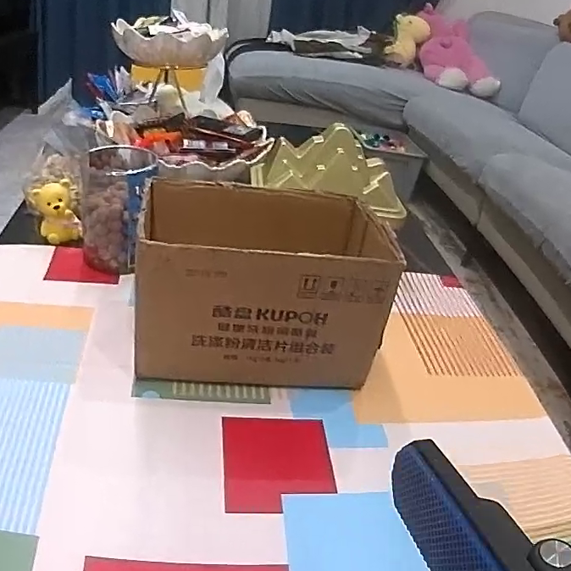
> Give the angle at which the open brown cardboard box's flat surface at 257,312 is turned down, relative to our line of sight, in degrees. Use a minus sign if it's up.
36
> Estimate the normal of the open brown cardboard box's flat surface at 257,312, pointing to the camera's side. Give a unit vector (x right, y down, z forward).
(0.14, 0.55, -0.82)
